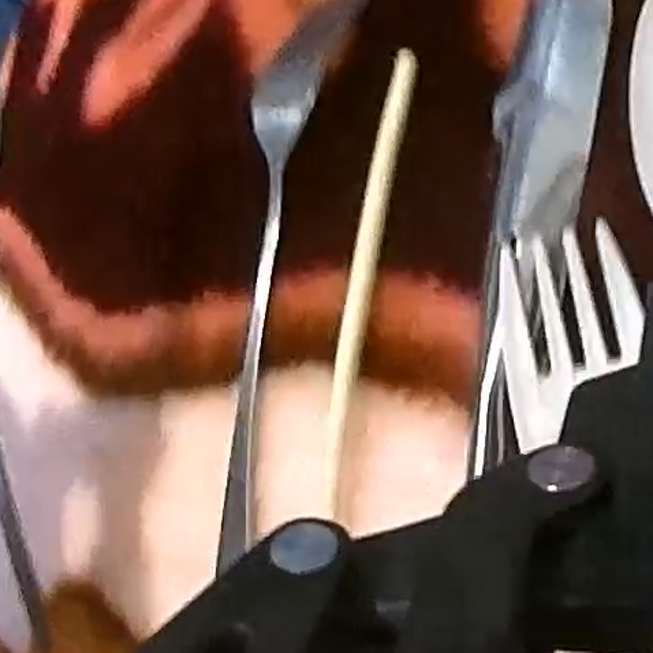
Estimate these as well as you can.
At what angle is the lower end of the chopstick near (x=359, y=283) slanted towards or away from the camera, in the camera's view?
3° towards the camera
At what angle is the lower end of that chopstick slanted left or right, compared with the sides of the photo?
10° left
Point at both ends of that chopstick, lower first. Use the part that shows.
(x=326, y=519) and (x=411, y=49)
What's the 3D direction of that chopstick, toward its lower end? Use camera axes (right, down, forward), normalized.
x=-0.20, y=0.98, z=0.00
